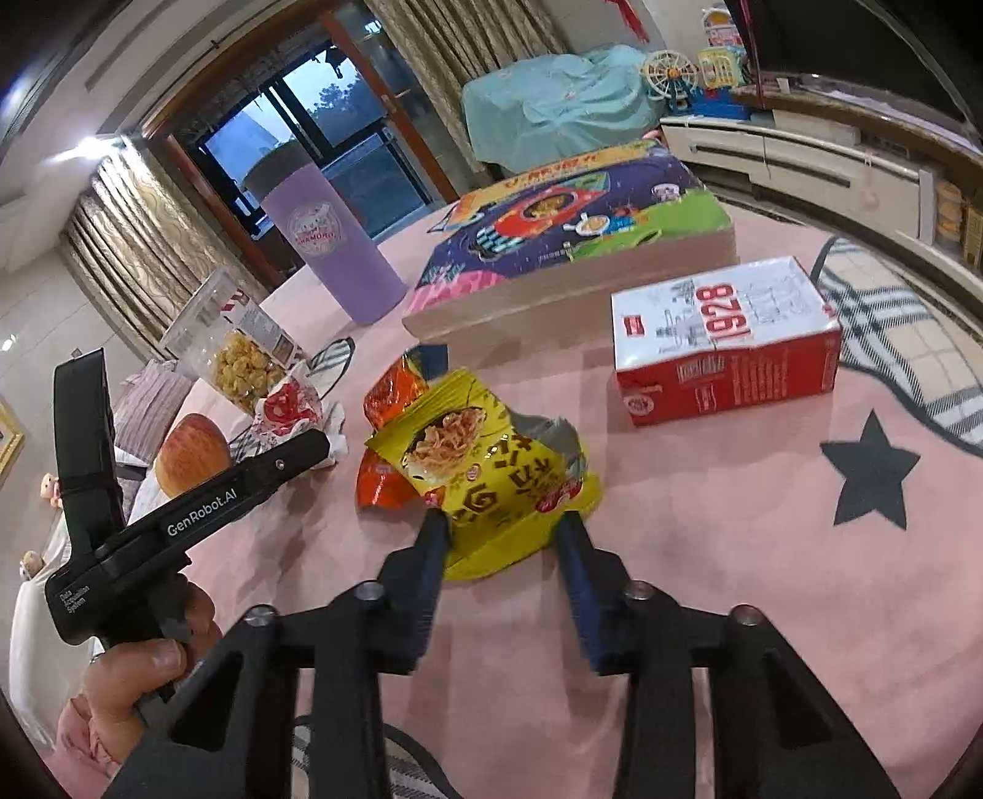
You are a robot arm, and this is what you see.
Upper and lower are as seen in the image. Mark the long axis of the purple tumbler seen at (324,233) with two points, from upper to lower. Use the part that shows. (265,155) and (386,313)
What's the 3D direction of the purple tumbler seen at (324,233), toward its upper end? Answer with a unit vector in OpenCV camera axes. [-0.46, -0.64, -0.62]
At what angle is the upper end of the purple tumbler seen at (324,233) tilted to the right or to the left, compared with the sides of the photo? 38 deg to the left
